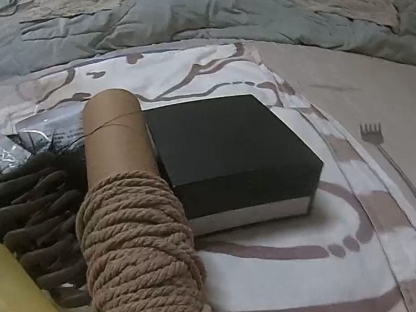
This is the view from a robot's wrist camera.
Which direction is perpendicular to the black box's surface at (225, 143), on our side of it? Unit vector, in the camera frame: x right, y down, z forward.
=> (-0.02, -0.83, -0.56)
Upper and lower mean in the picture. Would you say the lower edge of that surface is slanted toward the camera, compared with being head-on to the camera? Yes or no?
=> Yes
